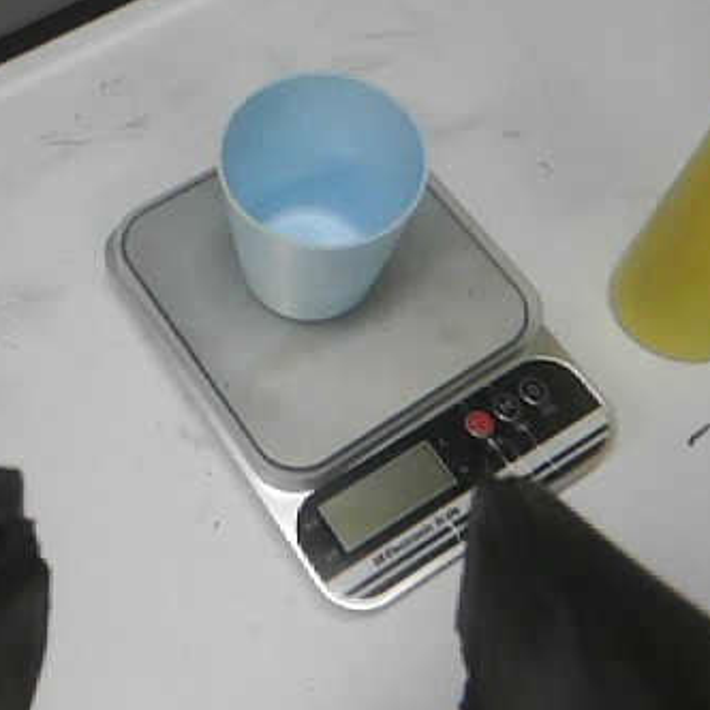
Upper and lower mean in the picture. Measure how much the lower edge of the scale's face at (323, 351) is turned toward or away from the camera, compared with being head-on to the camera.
toward the camera by 23°
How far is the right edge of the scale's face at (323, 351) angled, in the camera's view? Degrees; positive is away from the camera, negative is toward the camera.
6
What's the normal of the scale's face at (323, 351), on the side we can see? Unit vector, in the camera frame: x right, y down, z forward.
x=0.13, y=-0.39, z=-0.91
